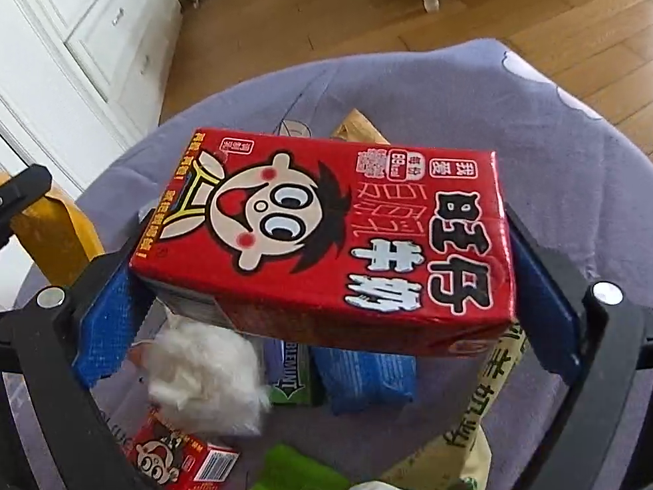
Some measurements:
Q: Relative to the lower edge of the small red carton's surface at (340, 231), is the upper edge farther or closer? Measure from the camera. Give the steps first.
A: Normal (right, down, forward): x=-0.06, y=-0.48, z=-0.88
Result: Farther.
